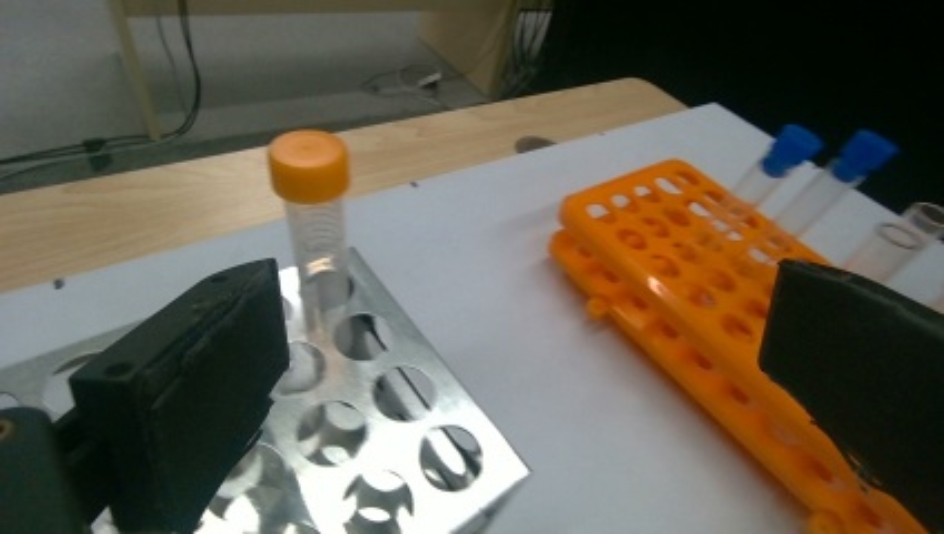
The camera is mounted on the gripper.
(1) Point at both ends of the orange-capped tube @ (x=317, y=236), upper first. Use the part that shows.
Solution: (x=304, y=129) and (x=329, y=339)
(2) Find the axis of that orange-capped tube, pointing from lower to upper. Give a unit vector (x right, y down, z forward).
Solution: x=0.13, y=-0.70, z=-0.70
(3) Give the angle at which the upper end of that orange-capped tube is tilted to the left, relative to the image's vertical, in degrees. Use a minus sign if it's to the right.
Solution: 7
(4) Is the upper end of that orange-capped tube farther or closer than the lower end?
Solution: closer
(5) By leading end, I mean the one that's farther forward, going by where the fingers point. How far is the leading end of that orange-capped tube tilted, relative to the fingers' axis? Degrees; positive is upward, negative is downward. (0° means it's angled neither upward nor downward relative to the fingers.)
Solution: -62
